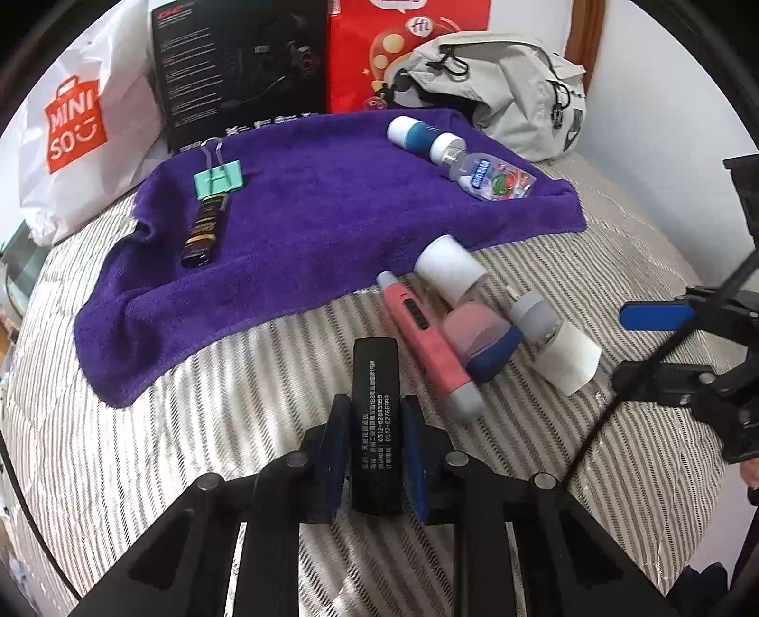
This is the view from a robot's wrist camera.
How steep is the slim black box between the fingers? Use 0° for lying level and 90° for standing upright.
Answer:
2 degrees
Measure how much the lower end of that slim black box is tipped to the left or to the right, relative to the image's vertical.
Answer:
1 degree right
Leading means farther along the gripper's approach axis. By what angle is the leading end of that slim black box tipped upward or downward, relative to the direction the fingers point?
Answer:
44 degrees up
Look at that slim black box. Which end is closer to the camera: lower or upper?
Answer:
lower
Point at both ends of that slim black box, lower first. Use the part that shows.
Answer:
<379, 516> and <375, 337>
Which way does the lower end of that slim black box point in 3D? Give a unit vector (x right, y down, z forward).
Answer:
[0.02, 0.82, -0.57]
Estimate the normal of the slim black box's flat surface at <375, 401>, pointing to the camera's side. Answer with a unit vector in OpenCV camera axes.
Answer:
[0.02, -0.59, -0.81]
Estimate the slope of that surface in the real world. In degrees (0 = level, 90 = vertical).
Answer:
2 degrees
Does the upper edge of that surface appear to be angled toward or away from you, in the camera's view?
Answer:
away
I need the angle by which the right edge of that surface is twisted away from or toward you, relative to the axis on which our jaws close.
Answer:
0 degrees
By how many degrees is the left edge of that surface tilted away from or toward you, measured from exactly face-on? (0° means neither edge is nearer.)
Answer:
1 degree toward
